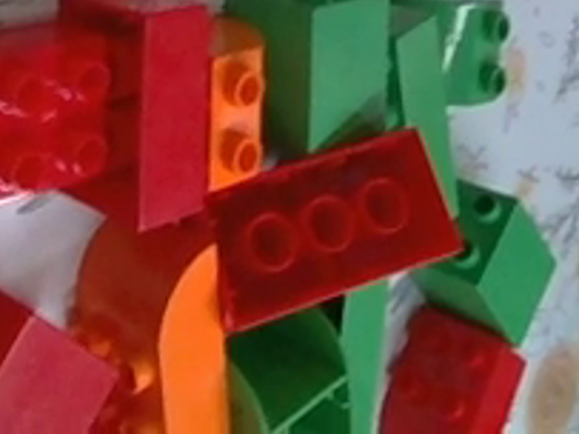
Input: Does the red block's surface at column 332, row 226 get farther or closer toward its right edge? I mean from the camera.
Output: farther
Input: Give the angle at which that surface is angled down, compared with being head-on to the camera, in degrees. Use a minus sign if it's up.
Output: 5
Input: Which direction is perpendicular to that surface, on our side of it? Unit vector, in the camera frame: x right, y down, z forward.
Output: [0.42, 0.08, -0.91]
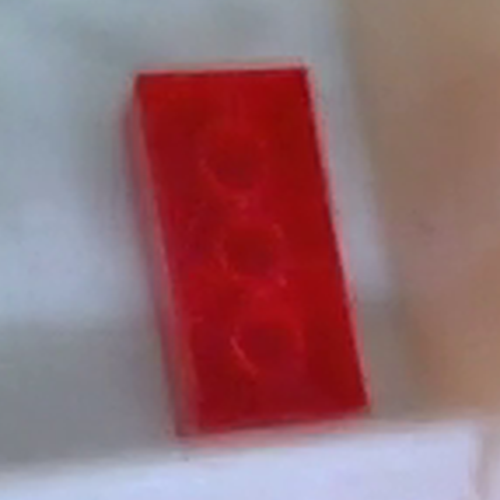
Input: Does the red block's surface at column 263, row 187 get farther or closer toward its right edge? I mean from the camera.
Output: farther
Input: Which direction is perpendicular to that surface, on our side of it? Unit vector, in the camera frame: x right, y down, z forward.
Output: [0.21, -0.24, -0.95]
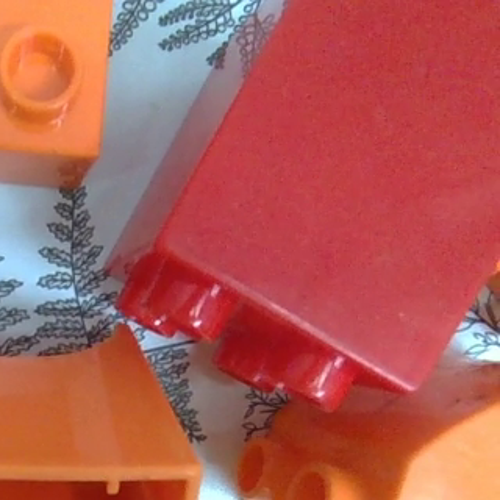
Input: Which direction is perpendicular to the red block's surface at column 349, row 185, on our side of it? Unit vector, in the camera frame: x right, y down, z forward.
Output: [0.36, -0.10, -0.93]
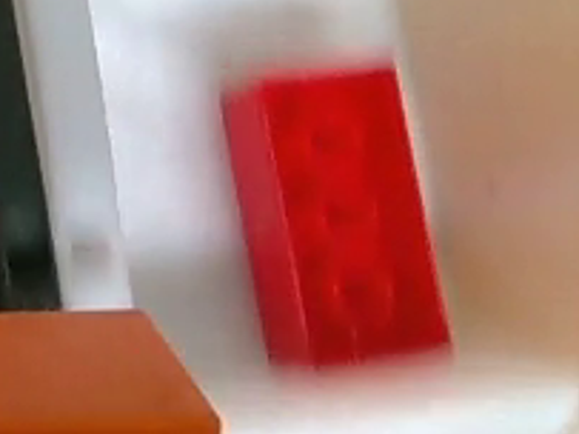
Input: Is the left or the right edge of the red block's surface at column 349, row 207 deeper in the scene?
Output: the right edge
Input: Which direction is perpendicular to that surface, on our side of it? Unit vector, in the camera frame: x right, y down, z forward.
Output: [0.41, -0.06, -0.91]
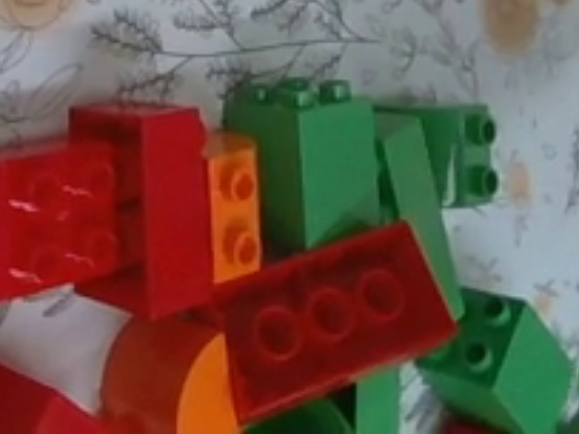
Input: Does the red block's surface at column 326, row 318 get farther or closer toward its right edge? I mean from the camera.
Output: farther
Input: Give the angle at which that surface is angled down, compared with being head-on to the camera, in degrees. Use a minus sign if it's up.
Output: -6
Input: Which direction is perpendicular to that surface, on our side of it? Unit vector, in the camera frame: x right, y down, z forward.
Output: [0.39, -0.17, -0.91]
